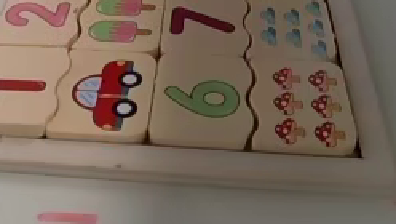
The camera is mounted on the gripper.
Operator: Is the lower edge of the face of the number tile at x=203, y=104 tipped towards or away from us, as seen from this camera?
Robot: towards us
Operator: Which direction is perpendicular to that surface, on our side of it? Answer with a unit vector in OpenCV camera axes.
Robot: [0.05, -0.70, -0.71]
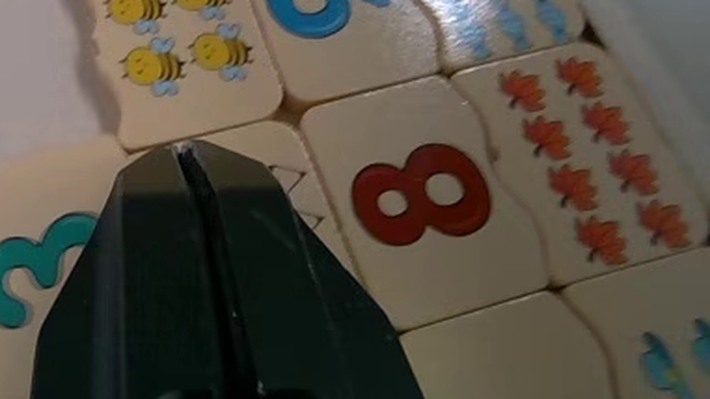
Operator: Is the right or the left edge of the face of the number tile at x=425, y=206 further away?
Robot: the right edge
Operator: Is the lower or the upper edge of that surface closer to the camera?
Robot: the lower edge
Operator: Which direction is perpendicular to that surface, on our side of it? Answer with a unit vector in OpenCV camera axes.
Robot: [0.29, -0.31, -0.91]
